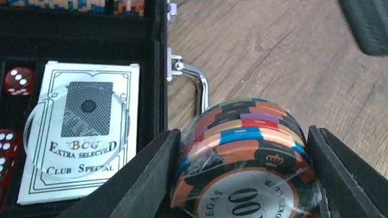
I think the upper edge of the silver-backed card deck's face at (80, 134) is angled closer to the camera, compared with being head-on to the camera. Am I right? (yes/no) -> No.
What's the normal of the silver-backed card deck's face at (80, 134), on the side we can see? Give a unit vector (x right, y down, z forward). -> x=0.23, y=-0.32, z=-0.92
